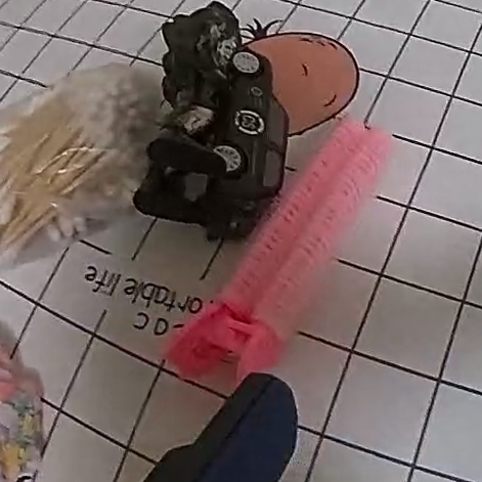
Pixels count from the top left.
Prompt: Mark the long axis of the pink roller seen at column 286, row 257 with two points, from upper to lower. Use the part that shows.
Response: column 376, row 125 and column 204, row 394

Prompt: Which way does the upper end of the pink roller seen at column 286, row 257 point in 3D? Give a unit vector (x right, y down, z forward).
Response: x=0.55, y=-0.77, z=0.33

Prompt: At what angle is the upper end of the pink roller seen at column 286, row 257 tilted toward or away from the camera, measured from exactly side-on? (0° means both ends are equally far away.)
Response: Away by 22 degrees

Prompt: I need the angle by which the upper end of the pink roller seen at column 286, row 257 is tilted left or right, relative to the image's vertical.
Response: Right by 32 degrees

